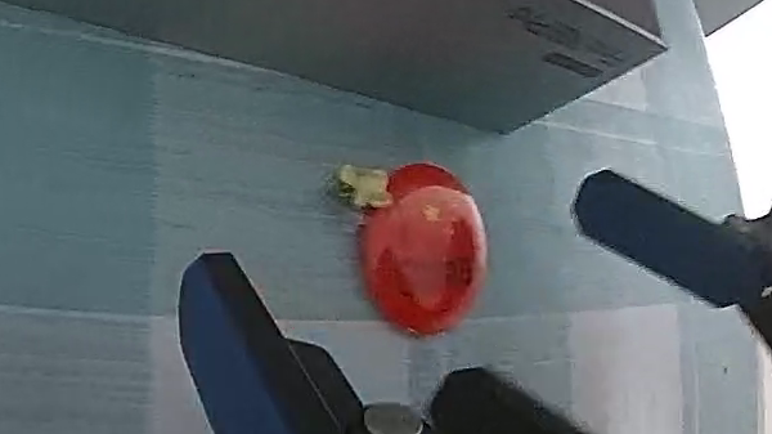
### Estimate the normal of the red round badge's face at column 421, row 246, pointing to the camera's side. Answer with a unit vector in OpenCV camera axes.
(0.62, -0.18, -0.76)

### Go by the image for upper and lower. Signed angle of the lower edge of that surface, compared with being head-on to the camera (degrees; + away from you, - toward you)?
-12

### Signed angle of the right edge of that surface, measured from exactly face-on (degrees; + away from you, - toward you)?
42

